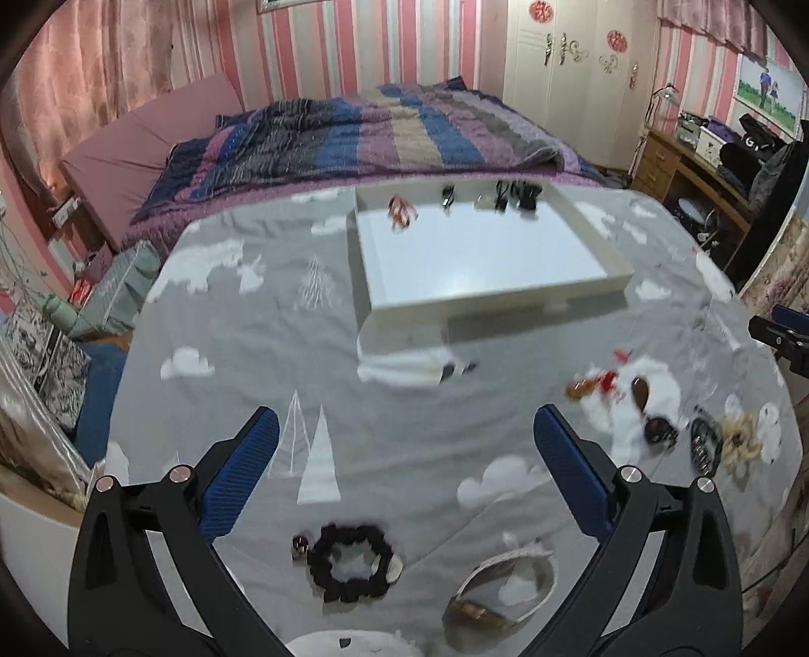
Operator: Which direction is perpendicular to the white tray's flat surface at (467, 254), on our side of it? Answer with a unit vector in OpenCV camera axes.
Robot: [0.00, -0.59, -0.81]
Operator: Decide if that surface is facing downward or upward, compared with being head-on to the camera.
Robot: up
